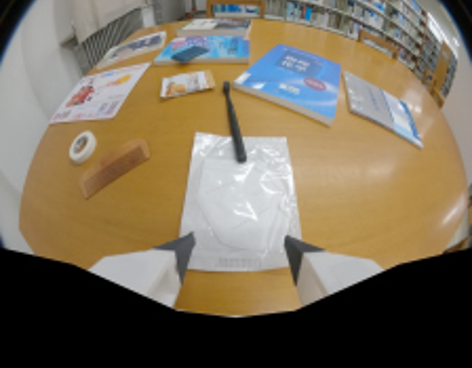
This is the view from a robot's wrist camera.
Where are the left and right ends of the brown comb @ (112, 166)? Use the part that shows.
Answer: (81, 189) and (146, 144)
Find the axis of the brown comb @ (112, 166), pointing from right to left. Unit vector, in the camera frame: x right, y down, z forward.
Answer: (-0.78, 0.57, -0.28)
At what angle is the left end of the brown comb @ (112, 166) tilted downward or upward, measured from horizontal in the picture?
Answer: down by 35 degrees
